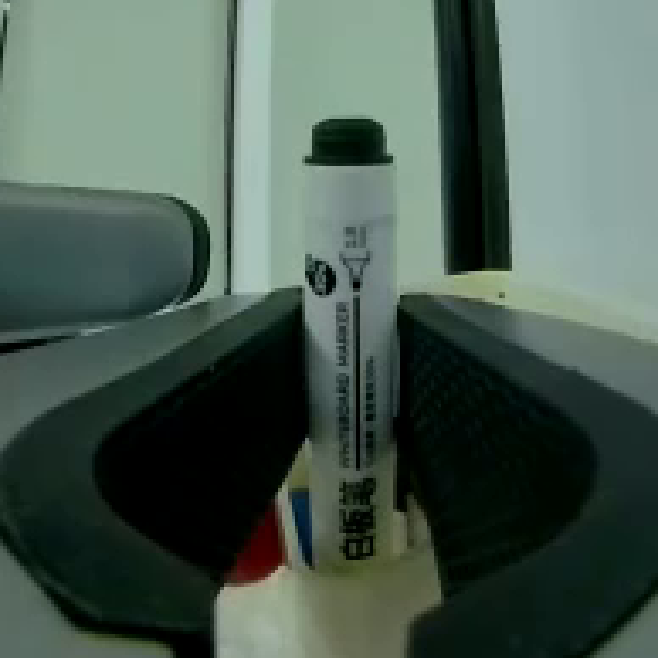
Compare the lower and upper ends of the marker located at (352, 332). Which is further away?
Lower.
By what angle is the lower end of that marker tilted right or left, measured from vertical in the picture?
1 degree right.
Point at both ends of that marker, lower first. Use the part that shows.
(355, 568) and (349, 120)
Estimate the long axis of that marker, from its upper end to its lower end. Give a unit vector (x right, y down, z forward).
[0.02, 0.92, 0.39]
